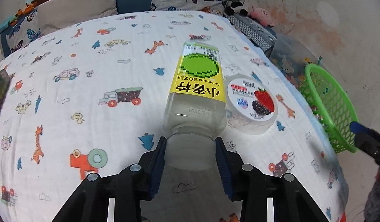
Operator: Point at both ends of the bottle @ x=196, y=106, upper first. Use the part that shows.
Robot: x=204, y=42 and x=187, y=170
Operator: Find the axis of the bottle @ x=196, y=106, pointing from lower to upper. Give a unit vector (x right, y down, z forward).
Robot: (0.13, -0.81, 0.57)
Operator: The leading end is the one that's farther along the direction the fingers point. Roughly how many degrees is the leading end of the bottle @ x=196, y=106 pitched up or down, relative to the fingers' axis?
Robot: Up by 37°.
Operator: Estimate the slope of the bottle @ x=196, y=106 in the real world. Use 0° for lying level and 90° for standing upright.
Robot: 1°.
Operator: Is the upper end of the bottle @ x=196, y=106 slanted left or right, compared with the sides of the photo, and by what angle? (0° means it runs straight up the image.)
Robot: Right by 8°.
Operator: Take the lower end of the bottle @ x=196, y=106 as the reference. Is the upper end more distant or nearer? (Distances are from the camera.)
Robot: More distant.
